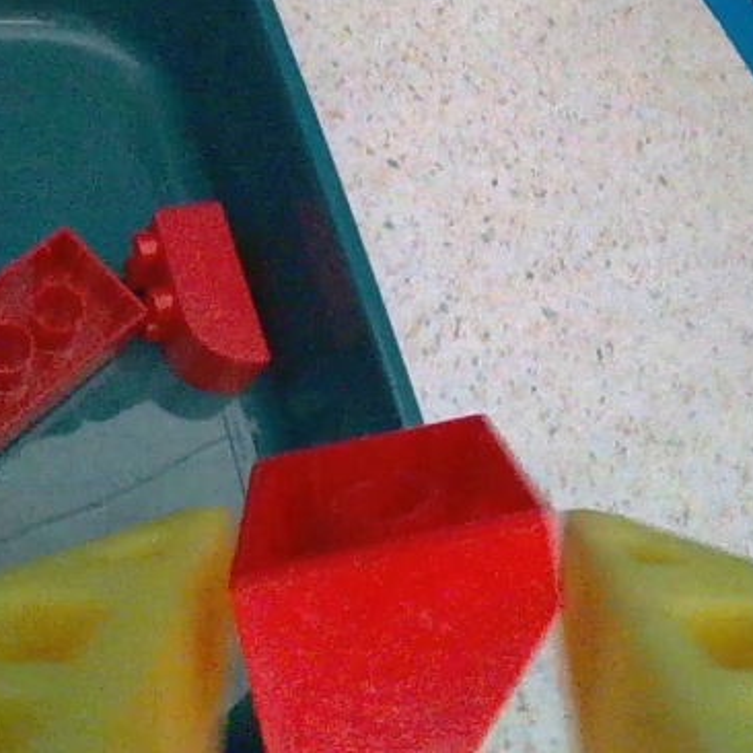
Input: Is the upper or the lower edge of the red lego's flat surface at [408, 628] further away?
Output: lower
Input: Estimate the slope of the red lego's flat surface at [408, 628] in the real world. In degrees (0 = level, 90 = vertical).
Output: 49 degrees
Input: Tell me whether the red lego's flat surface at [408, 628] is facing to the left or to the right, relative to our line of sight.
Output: right
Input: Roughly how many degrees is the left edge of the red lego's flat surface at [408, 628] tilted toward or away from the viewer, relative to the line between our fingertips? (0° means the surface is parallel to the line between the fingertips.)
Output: toward by 9 degrees
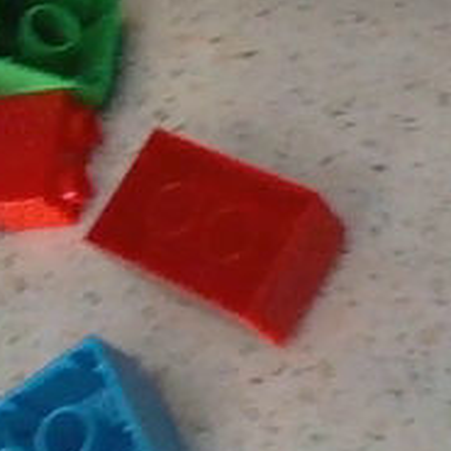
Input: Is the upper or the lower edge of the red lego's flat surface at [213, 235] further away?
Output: upper
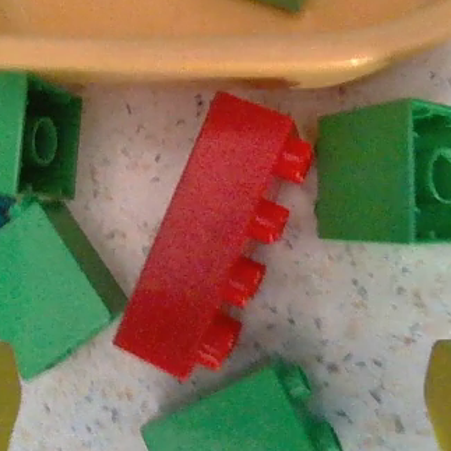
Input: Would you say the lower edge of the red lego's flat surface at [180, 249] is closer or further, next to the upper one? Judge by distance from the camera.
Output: further
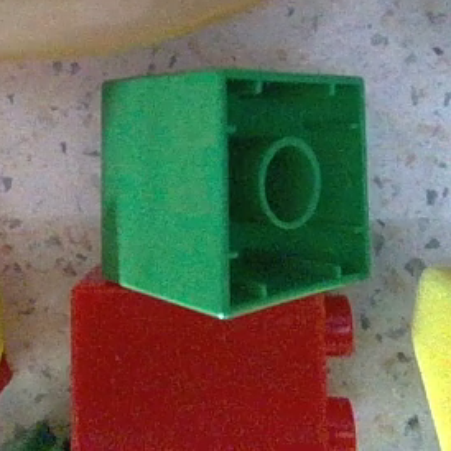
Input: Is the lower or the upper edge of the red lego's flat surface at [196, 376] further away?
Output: lower
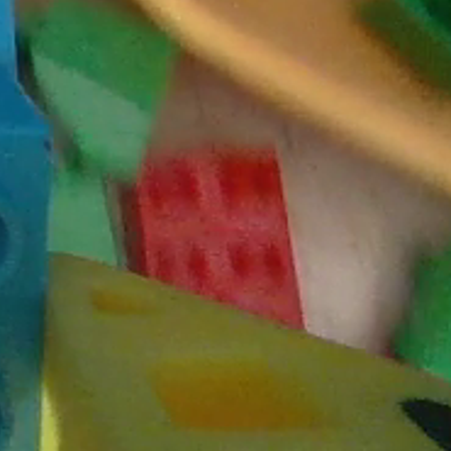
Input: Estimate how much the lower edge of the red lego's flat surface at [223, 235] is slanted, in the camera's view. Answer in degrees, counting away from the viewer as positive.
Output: 0
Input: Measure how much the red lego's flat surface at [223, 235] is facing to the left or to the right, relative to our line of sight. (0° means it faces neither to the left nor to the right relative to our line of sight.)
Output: right by 16 degrees
